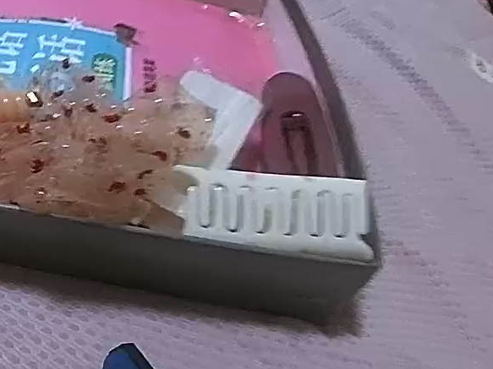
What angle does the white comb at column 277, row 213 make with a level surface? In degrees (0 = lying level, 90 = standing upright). 8 deg
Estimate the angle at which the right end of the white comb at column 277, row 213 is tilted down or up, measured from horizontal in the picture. 7 deg down
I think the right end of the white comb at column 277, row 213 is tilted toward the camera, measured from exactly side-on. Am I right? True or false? false
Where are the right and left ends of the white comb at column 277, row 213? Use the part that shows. column 377, row 227 and column 174, row 201
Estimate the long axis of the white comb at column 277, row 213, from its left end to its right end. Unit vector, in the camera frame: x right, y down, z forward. [0.97, 0.10, 0.20]
